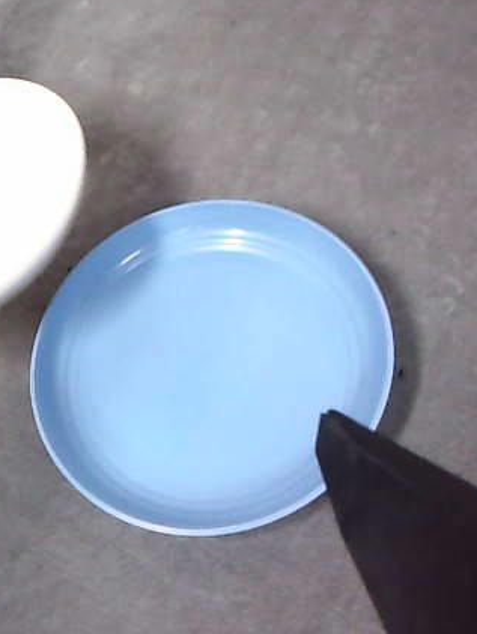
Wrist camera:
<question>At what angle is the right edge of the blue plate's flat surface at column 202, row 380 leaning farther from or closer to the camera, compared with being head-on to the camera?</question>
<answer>11° closer</answer>
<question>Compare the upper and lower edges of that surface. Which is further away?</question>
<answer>upper</answer>
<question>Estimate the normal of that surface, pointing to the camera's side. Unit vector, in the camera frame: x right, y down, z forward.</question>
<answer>x=-0.14, y=-0.44, z=-0.89</answer>
